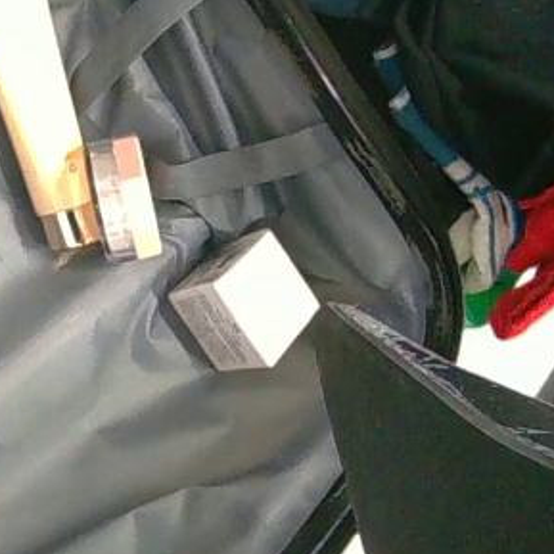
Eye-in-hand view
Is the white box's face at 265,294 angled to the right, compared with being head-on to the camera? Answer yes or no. yes
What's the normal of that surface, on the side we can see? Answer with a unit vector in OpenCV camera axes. [0.65, -0.15, -0.75]
